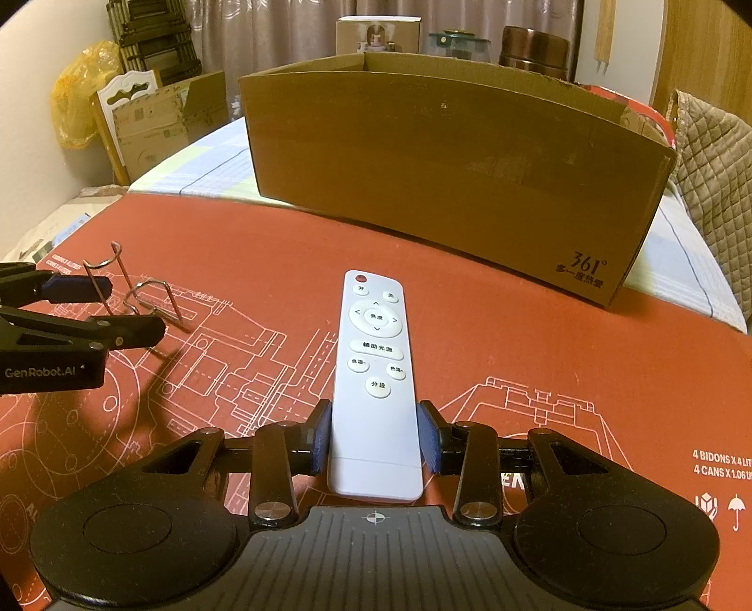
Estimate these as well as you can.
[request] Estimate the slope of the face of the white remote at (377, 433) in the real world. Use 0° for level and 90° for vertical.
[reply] 11°
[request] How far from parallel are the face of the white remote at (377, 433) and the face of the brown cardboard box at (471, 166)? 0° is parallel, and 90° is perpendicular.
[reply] 81°
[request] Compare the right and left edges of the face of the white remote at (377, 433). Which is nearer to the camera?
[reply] Left
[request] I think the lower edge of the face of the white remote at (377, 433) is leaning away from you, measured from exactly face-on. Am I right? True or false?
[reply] False
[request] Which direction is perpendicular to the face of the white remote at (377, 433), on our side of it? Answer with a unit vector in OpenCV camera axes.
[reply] [0.19, -0.72, -0.66]
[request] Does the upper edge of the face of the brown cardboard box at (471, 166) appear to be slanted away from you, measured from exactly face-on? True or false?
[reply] False
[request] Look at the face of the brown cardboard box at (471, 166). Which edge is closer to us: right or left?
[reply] Right
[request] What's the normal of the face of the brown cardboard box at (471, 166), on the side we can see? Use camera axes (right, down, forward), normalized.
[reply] [-0.48, 0.64, -0.60]
